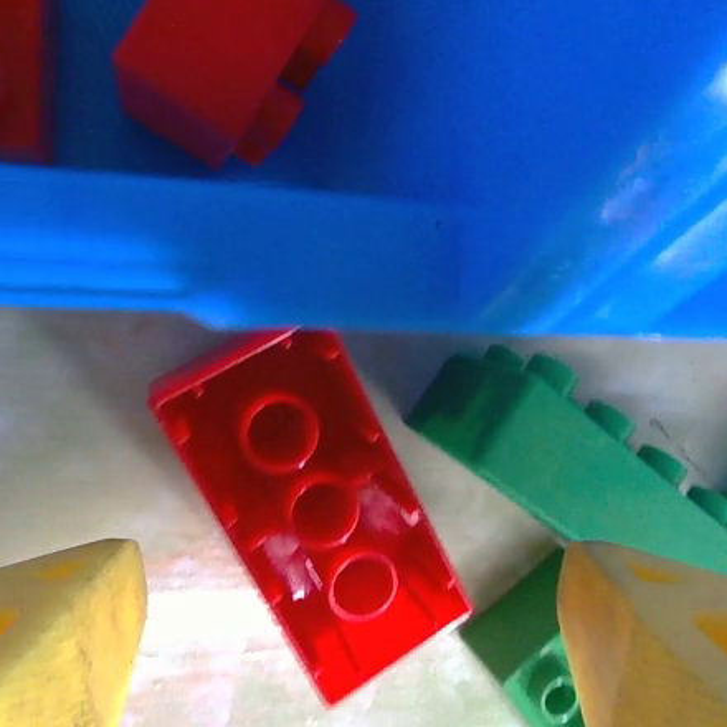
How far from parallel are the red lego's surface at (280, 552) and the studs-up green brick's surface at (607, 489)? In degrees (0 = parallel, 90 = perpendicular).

2°.

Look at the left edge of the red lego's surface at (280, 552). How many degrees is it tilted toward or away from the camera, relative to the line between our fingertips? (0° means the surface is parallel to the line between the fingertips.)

Toward the camera by 15°.

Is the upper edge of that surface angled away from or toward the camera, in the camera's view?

Toward the camera.

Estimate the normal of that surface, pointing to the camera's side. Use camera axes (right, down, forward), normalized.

(0.27, 0.12, -0.95)

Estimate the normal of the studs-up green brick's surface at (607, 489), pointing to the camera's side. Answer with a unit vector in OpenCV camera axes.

(0.30, 0.14, -0.94)

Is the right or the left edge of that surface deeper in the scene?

The right edge.

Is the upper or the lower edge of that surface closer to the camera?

The upper edge.

